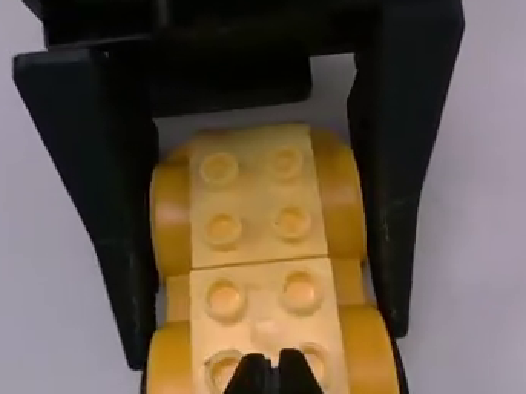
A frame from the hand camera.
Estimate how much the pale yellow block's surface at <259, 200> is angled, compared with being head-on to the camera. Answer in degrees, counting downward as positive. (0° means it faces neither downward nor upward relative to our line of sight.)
-24
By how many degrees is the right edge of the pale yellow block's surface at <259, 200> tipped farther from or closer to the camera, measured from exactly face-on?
Closer to the camera by 6 deg
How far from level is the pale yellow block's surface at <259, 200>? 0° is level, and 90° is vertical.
4 deg
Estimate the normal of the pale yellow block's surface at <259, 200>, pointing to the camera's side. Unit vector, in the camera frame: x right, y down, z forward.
(-0.09, -0.41, -0.91)
